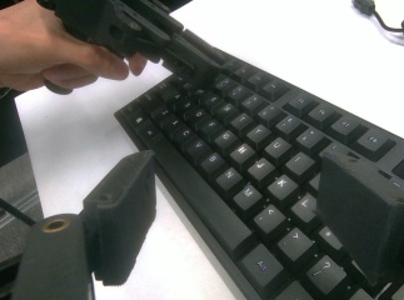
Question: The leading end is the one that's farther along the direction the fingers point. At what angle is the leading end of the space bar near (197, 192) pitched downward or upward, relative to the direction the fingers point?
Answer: 19 deg upward

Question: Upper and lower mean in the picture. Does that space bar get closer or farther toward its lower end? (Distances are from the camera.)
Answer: closer

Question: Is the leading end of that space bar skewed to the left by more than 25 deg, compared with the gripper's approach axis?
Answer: yes

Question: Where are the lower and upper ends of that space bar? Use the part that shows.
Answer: (245, 249) and (151, 138)

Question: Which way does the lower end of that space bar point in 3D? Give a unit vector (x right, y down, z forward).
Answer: [0.53, 0.51, -0.68]

